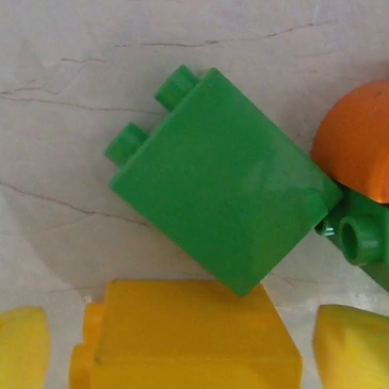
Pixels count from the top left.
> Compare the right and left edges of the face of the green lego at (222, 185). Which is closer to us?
the left edge
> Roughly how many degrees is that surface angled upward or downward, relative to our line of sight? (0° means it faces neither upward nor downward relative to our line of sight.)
downward by 14°
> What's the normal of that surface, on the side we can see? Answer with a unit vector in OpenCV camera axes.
(0.08, 0.26, -0.96)
